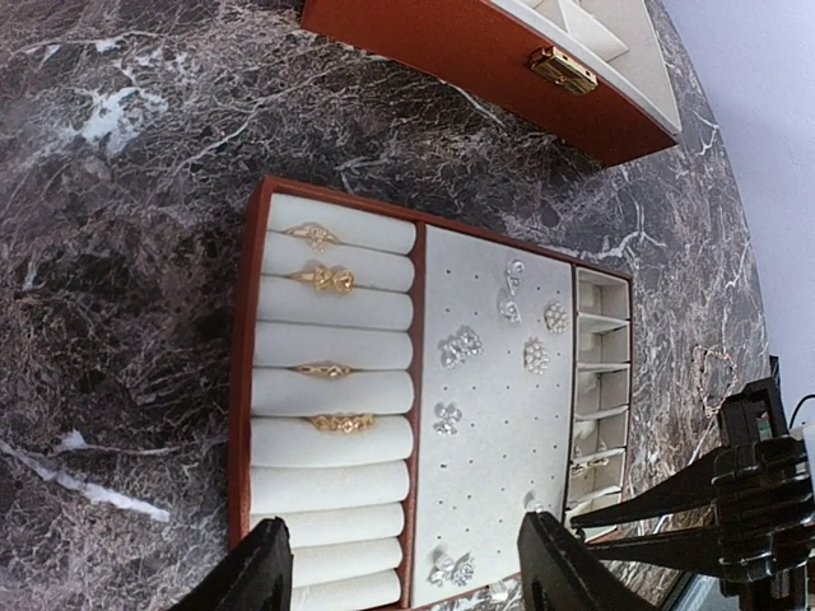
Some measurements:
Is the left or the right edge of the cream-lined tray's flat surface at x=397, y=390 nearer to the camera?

left

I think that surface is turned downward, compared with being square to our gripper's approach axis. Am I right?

no

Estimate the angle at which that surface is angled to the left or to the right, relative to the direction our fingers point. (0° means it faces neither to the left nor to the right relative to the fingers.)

right by 34 degrees

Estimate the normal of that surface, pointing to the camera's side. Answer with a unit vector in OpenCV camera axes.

x=0.51, y=-0.10, z=-0.85

